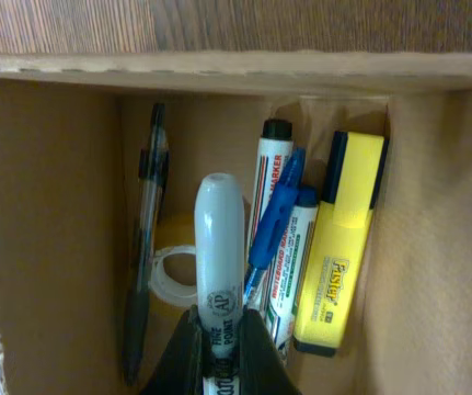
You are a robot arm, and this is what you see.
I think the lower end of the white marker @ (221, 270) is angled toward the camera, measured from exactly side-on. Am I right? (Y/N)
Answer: N
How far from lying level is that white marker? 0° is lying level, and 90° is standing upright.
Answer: 5 deg.
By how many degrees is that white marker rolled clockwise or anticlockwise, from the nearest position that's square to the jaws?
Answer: Anticlockwise by 1 deg.
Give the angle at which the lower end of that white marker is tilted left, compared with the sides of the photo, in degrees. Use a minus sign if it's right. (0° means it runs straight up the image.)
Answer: -1
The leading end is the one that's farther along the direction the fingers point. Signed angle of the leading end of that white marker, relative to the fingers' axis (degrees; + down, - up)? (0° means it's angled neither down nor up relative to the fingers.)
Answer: -74
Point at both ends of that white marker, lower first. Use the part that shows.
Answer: (222, 376) and (220, 173)
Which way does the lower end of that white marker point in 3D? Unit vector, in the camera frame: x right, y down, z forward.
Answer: (0.01, 0.99, 0.15)
